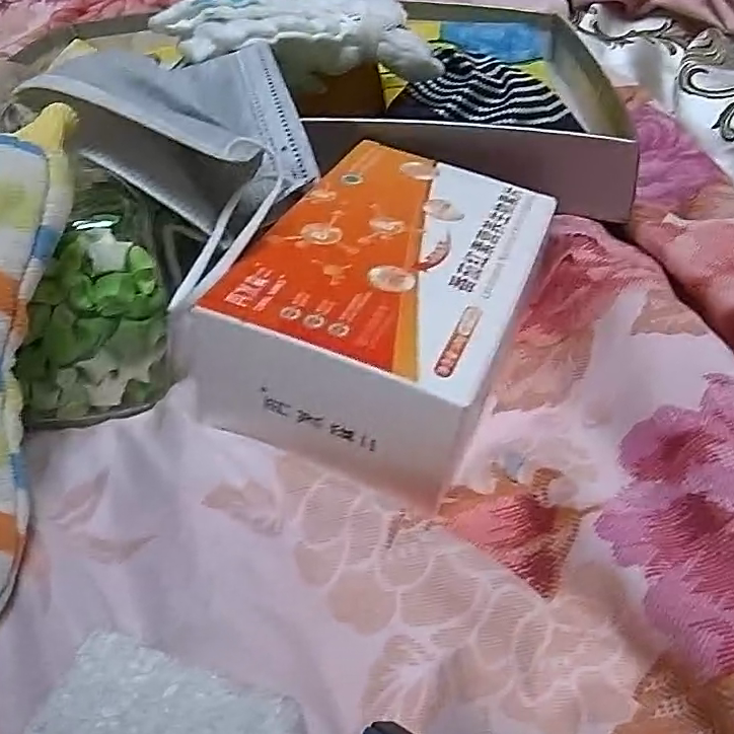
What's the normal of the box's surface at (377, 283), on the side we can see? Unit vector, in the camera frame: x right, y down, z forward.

x=0.11, y=-0.75, z=-0.66

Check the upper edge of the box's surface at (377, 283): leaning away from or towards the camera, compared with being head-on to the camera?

Away

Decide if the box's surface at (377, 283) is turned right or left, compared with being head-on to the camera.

Right

